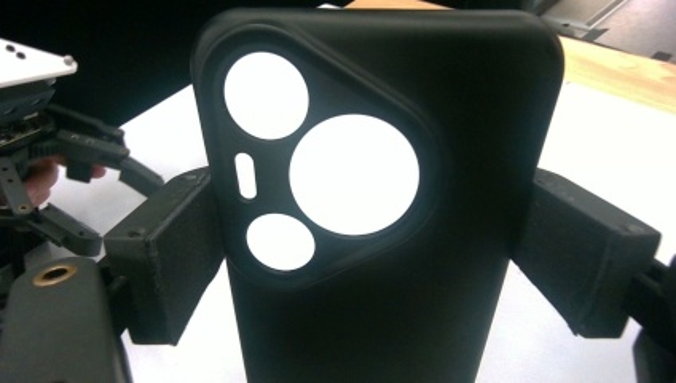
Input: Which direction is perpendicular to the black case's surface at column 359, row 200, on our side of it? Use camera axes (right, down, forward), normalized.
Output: (-0.05, 0.36, -0.93)
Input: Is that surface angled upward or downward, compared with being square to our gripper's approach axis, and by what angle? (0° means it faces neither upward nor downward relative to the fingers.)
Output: down by 3°
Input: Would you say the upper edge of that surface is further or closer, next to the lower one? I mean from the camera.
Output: closer
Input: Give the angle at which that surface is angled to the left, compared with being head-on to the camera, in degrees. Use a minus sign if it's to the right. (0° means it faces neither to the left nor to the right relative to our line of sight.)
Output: 0
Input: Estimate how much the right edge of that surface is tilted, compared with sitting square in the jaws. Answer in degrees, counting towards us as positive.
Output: 3
